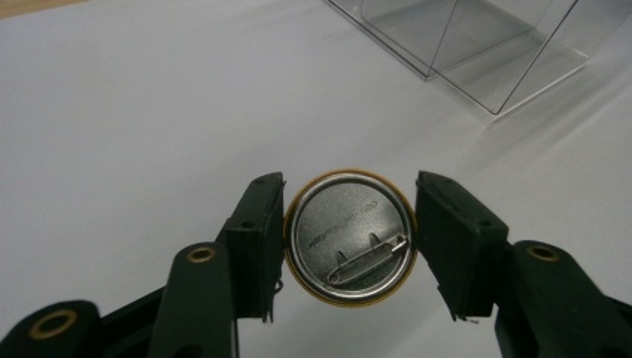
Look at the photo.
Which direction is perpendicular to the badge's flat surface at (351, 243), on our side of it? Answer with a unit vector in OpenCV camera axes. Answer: [-0.02, -0.20, -0.98]
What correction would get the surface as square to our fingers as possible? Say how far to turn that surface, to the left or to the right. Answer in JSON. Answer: {"turn": "right", "degrees": 1}
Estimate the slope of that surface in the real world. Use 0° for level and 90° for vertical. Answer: 23°
